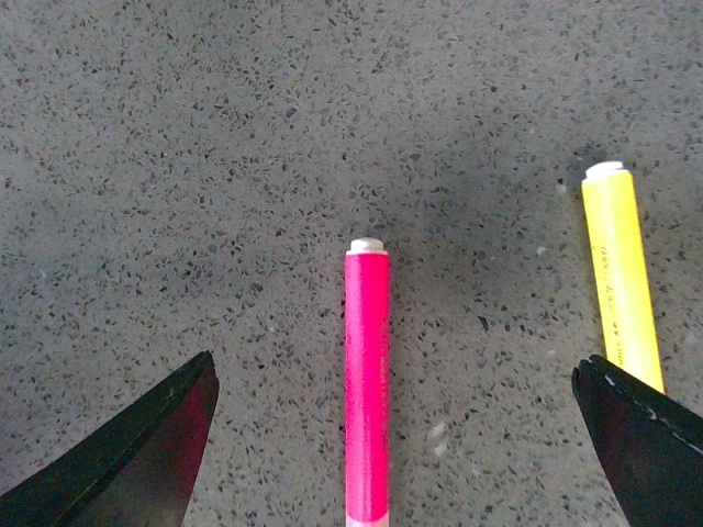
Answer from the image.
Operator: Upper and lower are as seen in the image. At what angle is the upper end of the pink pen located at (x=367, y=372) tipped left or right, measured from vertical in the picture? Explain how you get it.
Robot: Ends: upper (x=365, y=238); lower (x=369, y=526)
Result: 1° left
